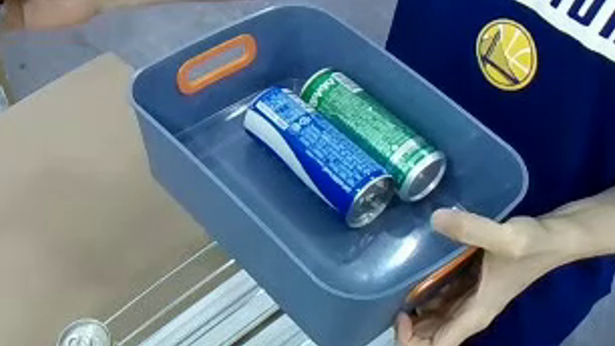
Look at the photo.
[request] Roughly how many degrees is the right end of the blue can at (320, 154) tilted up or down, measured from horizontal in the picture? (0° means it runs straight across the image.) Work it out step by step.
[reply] Ends: right (385, 207); left (253, 102)
Result: 38 deg down.
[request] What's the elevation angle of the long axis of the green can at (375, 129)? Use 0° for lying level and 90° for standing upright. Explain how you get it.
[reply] Ends: right (437, 185); left (312, 75)
Axis, left to right (right, down, forward): [0.64, 0.62, -0.45]
Up: [0.03, -0.65, -0.76]
Result: 2 deg.
